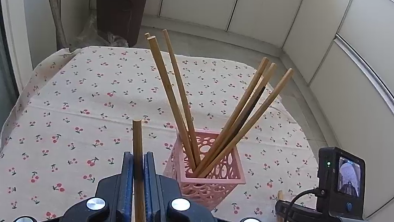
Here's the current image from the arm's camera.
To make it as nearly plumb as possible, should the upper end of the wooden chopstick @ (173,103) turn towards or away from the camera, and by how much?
0°

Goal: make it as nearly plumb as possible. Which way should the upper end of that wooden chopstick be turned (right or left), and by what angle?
turn it 29° right

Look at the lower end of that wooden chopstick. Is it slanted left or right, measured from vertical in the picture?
right

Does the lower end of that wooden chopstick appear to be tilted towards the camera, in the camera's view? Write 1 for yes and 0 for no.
0

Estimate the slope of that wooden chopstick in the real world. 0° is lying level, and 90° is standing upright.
61°

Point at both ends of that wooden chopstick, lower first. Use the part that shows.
(194,170) and (150,36)

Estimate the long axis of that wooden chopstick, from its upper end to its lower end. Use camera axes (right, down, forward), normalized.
x=0.20, y=0.77, z=0.61

